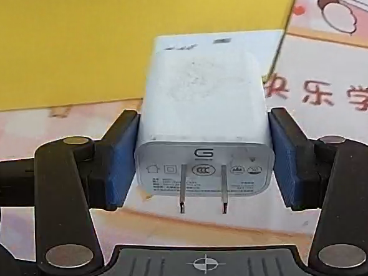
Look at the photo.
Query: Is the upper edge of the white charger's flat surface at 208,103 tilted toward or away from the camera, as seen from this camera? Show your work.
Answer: Normal (right, down, forward): (-0.01, -0.64, -0.77)
Result: away
